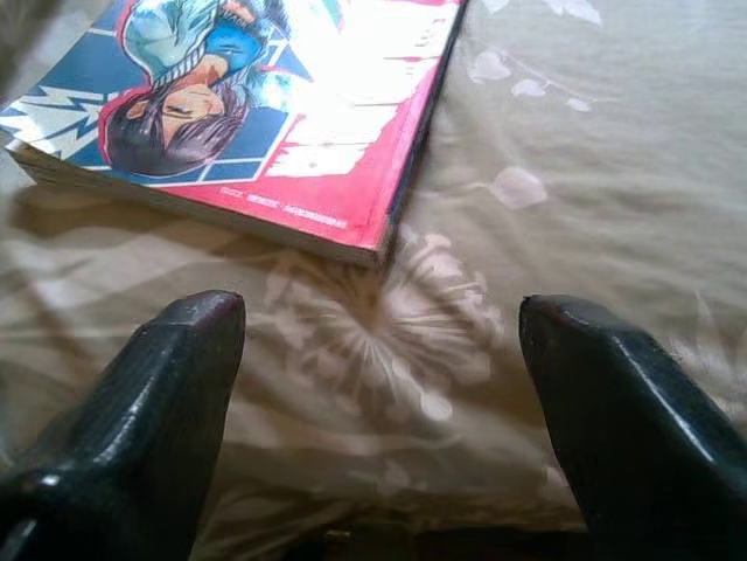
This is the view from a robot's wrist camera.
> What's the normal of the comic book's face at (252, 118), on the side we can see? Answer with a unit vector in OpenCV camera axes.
(0.04, -0.44, -0.90)
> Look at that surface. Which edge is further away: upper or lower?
the upper edge
